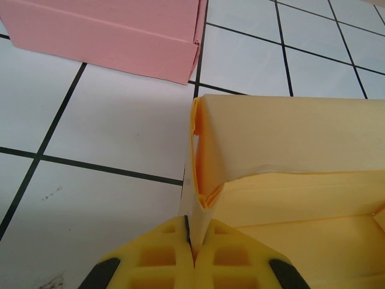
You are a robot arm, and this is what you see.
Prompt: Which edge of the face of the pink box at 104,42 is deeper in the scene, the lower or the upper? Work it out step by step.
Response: Normal (right, down, forward): x=-0.06, y=0.80, z=-0.59
Result: Lower

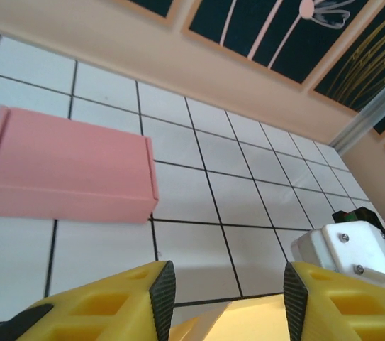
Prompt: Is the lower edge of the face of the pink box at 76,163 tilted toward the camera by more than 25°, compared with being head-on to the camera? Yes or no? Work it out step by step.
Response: Normal (right, down, forward): x=0.43, y=-0.63, z=-0.64
Result: Yes

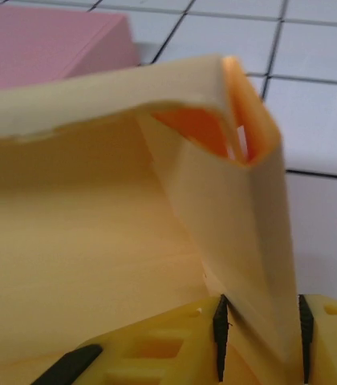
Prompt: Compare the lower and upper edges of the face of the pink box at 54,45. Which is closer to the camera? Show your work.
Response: Normal (right, down, forward): x=-0.20, y=-0.60, z=-0.77
Result: Lower

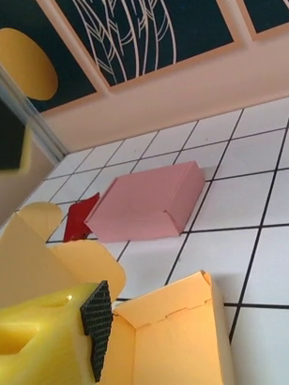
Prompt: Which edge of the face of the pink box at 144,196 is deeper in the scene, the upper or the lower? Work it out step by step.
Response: Normal (right, down, forward): x=-0.52, y=-0.71, z=-0.47
Result: Upper

